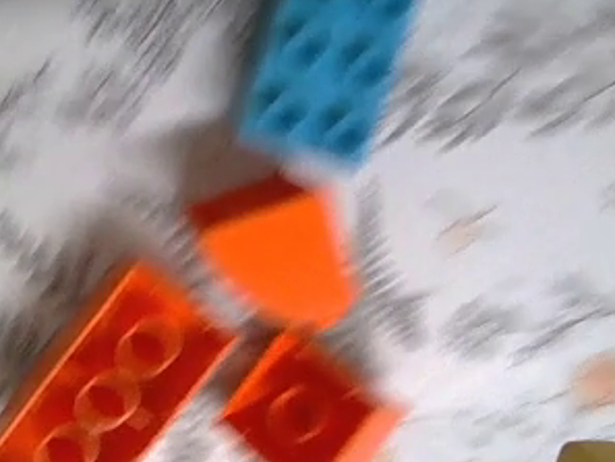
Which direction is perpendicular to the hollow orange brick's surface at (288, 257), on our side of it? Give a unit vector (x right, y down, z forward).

(0.30, 0.24, -0.92)

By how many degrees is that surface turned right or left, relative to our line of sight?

right by 17°

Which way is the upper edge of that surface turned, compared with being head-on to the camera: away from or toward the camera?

toward

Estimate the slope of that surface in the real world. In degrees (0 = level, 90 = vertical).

2°

